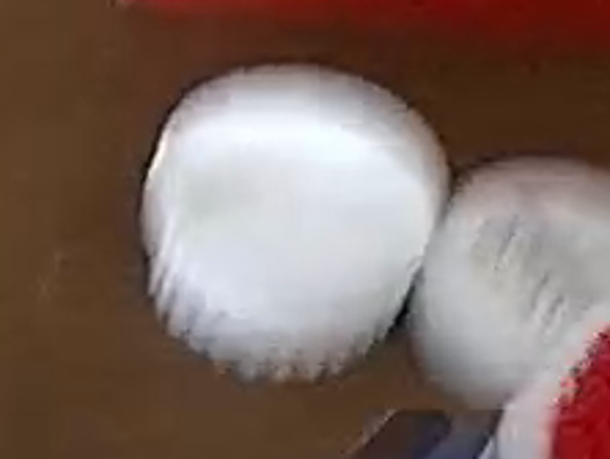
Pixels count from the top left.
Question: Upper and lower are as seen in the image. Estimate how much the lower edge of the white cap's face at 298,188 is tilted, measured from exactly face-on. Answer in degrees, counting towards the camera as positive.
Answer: 41

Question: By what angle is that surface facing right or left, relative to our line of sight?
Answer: right by 11°

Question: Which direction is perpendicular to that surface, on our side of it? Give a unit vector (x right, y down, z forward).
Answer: (0.14, -0.63, -0.76)

